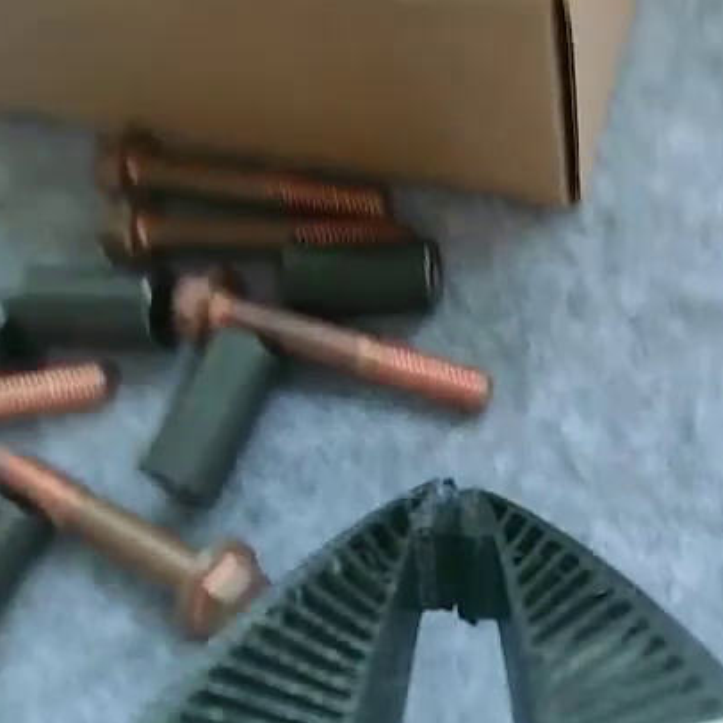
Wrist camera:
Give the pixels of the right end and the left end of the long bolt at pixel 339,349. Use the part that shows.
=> 489,400 and 172,291
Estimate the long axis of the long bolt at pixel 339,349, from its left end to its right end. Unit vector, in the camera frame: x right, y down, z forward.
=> (0.87, 0.31, -0.39)
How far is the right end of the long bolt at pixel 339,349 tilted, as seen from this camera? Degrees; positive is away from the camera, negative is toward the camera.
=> -25
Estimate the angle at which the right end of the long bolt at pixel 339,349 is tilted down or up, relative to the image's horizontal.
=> down by 19 degrees
